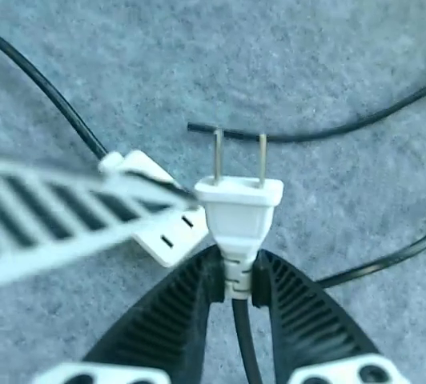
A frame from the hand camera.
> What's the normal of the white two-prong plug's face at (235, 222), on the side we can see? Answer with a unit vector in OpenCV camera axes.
[-0.21, 0.58, -0.79]
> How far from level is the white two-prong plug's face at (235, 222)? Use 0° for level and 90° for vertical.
43 deg.
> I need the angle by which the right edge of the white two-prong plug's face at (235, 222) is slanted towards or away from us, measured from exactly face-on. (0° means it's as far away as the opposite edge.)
12 deg towards.
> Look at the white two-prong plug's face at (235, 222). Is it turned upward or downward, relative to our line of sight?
Down.
